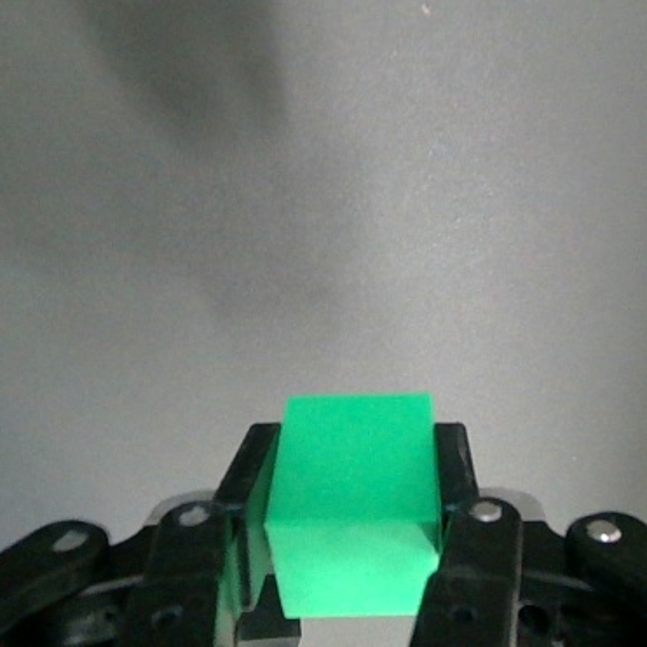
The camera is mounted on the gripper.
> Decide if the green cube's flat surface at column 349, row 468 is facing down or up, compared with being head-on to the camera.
up
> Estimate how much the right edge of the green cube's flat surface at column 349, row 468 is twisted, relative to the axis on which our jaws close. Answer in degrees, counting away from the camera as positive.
1
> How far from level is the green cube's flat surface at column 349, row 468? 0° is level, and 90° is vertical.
86 degrees
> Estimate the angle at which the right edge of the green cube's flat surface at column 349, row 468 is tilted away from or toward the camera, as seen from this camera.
toward the camera by 4 degrees
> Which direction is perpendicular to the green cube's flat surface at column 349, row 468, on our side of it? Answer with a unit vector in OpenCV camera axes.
[-0.07, -0.76, -0.64]
